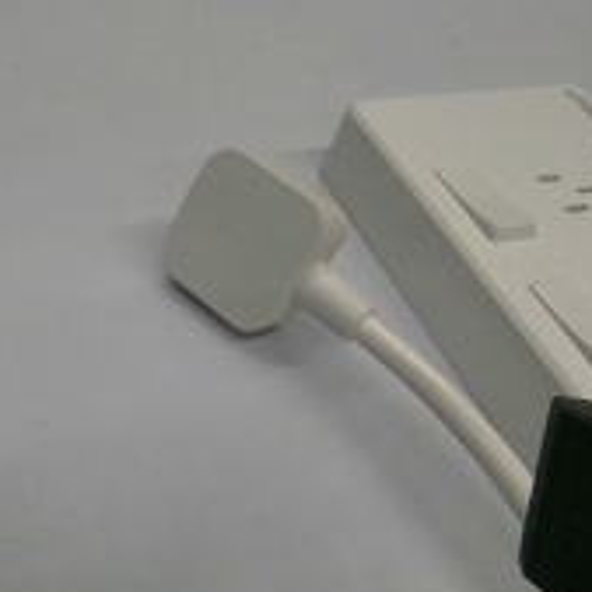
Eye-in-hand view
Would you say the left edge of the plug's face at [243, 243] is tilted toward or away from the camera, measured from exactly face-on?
away
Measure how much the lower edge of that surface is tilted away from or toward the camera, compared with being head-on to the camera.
2 degrees away
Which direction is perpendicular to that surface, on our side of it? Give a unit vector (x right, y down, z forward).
[-0.41, 0.09, -0.91]
